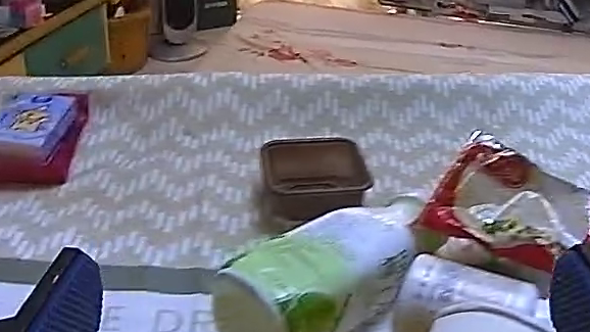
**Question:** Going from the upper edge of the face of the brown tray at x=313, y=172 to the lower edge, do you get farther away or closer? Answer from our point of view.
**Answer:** Closer

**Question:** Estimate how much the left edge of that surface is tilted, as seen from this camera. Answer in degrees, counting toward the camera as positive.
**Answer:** 4

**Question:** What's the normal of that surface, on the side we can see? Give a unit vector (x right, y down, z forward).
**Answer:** x=0.02, y=-0.82, z=-0.57

